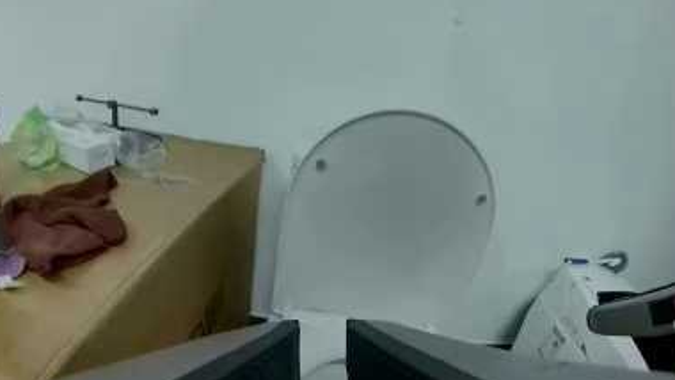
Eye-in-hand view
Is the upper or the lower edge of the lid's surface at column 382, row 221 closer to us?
the upper edge

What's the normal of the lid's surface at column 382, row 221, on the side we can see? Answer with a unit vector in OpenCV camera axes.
(0.02, 0.26, -0.97)

